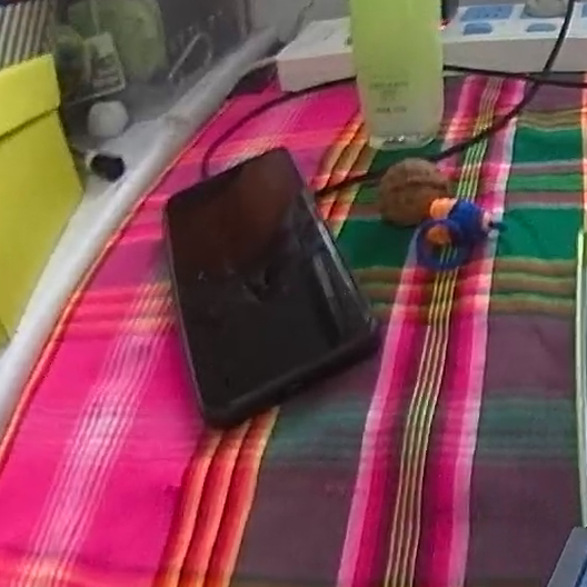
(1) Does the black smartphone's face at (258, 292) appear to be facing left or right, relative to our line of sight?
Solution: Left
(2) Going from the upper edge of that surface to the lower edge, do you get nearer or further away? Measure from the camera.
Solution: Nearer
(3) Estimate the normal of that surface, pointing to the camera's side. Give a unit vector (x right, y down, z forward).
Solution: x=-0.30, y=-0.72, z=-0.63
